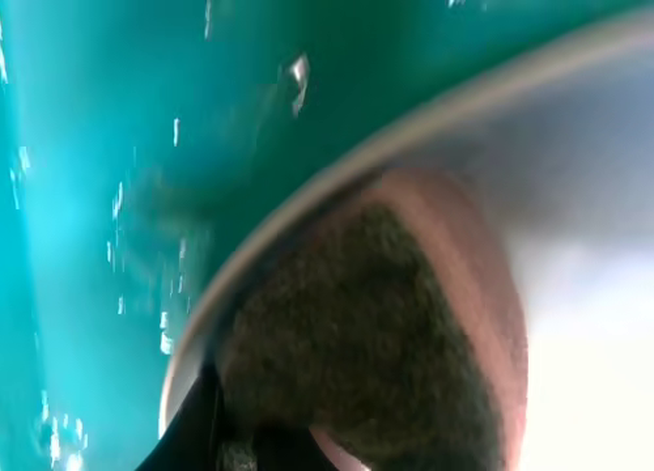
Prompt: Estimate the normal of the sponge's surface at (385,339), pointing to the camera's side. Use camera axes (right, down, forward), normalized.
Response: (0.08, 0.13, -0.99)

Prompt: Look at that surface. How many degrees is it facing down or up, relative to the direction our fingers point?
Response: up by 19 deg

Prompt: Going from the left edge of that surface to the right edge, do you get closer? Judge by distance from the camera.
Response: nope

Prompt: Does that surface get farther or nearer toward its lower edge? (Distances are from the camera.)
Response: farther

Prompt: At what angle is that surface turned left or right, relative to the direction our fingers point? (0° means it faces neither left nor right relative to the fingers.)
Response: left by 8 deg

